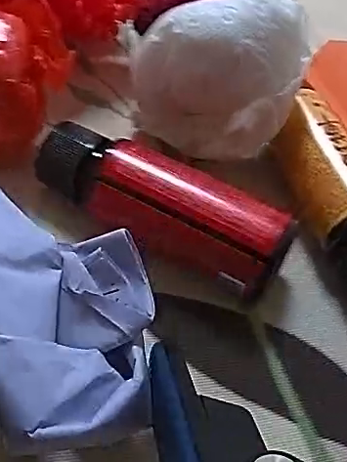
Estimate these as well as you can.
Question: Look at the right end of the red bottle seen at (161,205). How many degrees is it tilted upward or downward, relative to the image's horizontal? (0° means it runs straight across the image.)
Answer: 27° down

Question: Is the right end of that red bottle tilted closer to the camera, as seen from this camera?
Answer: yes

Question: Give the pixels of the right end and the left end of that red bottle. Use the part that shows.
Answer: (281,265) and (40,145)

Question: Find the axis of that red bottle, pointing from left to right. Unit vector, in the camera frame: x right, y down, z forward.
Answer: x=0.86, y=0.44, z=-0.25

